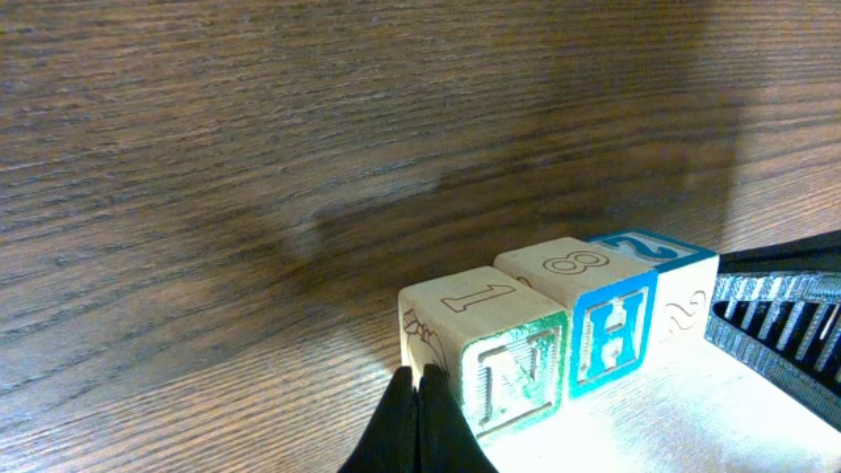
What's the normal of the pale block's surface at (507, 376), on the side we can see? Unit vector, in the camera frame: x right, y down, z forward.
[0.44, 0.19, -0.88]
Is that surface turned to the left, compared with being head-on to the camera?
No
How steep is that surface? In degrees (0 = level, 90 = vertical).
4°
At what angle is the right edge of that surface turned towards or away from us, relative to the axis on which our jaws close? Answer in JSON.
{"direction": "away", "degrees": 27}
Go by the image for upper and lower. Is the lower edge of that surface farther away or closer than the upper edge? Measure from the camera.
Farther away
